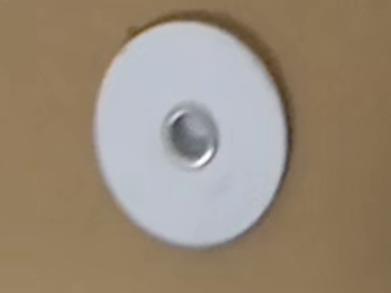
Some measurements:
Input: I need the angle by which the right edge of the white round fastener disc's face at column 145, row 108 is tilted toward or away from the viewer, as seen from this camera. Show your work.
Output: Normal (right, down, forward): x=-0.43, y=0.15, z=-0.89
Result: toward the viewer by 28°
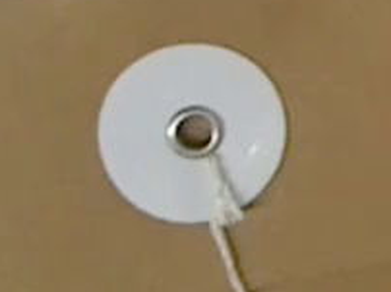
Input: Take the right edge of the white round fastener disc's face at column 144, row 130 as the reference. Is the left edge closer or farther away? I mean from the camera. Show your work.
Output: Normal (right, down, forward): x=-0.23, y=0.46, z=-0.86
Result: farther away
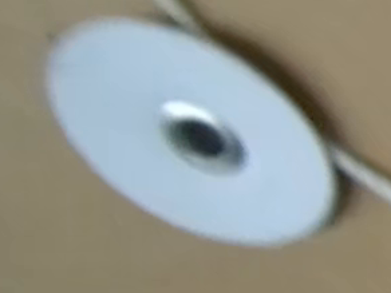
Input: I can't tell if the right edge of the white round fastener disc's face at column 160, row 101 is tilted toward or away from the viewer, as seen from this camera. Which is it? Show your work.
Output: Normal (right, down, forward): x=-0.63, y=0.56, z=-0.54
Result: toward the viewer
